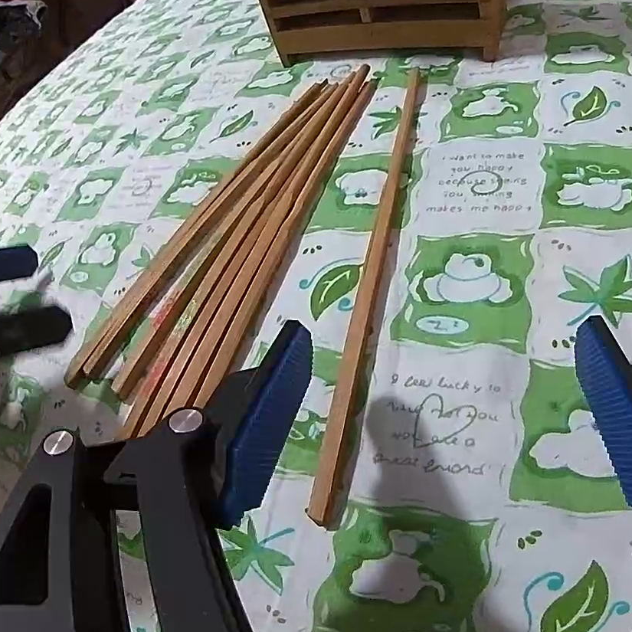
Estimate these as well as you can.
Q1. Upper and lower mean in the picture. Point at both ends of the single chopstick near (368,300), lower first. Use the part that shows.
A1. (325,528) and (421,70)

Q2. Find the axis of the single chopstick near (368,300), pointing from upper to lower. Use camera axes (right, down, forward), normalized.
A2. (-0.24, 0.88, -0.42)

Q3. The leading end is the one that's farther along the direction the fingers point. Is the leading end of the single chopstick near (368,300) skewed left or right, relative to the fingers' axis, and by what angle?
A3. 6 deg right

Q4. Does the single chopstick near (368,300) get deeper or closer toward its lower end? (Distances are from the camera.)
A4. Closer

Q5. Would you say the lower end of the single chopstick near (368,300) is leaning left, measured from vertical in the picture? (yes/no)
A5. Yes

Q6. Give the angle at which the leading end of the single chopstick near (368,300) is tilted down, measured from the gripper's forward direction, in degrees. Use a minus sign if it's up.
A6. -34

